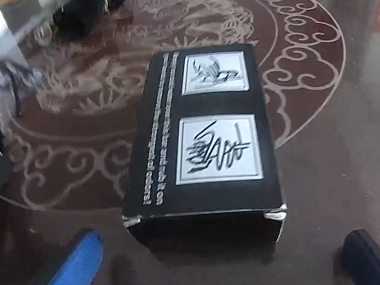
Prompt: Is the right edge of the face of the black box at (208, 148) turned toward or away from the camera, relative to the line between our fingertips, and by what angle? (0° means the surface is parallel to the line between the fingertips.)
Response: 4 deg toward the camera

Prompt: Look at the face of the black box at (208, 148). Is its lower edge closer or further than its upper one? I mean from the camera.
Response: closer

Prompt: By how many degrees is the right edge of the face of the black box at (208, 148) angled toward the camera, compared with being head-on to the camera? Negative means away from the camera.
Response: 7

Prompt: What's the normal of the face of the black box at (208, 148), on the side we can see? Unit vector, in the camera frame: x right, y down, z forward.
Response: (-0.15, -0.63, -0.77)

